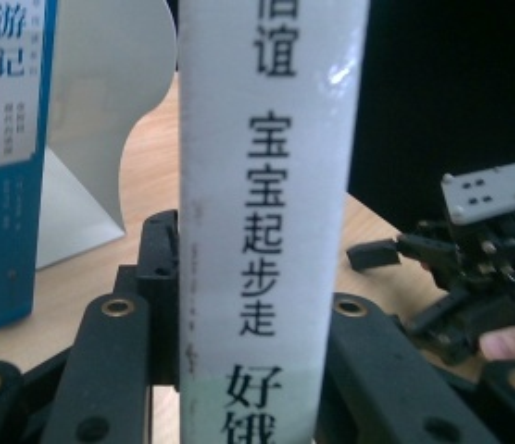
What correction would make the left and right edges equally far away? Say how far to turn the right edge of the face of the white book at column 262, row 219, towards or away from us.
Turn it towards us by 9°
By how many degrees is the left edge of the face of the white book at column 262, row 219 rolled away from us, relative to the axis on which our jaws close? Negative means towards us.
4
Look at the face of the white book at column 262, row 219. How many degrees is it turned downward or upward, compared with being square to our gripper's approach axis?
Down by 2°
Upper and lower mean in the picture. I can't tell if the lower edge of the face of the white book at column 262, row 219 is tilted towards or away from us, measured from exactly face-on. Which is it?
Away
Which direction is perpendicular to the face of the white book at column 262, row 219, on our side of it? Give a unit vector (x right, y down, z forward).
[0.14, 0.33, -0.93]
